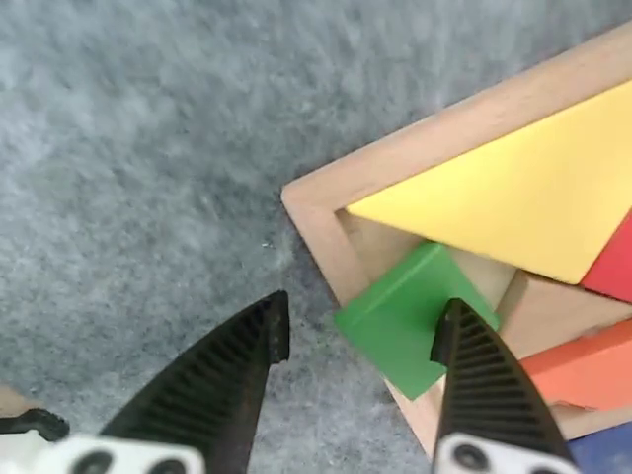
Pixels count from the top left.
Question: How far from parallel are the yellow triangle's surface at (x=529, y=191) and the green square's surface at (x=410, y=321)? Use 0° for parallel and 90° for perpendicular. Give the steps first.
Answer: Normal (right, down, forward): x=-0.04, y=0.42, z=-0.91
Other normal: x=0.19, y=0.35, z=-0.92
Result: 14 degrees

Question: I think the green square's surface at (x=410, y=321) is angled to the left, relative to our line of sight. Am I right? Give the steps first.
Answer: Normal (right, down, forward): x=0.19, y=0.35, z=-0.92
Result: no

